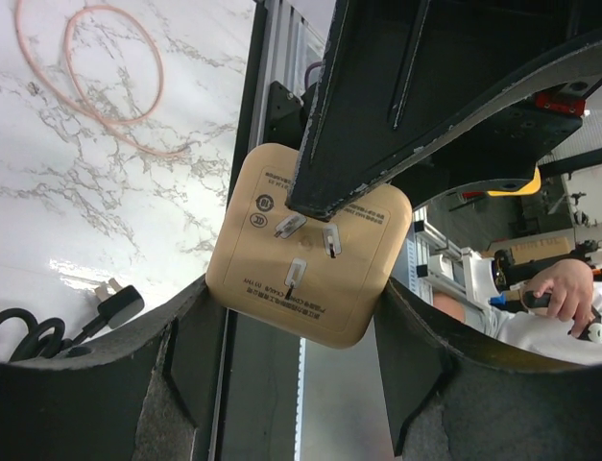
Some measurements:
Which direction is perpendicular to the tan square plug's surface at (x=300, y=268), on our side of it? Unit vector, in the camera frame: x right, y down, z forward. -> x=-0.06, y=0.07, z=-1.00
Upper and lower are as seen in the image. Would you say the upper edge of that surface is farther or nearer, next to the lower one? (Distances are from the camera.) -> nearer
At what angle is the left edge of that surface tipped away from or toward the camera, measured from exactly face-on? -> away by 4°
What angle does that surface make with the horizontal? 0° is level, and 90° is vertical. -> 56°
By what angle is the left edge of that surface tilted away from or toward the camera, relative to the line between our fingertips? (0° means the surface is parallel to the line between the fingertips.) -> away by 3°
